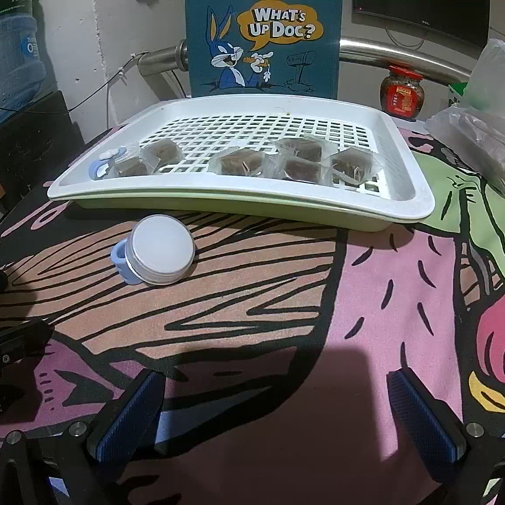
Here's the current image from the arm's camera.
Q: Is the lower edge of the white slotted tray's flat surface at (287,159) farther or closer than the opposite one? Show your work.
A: Normal (right, down, forward): (-0.03, -0.78, -0.62)
Result: Closer
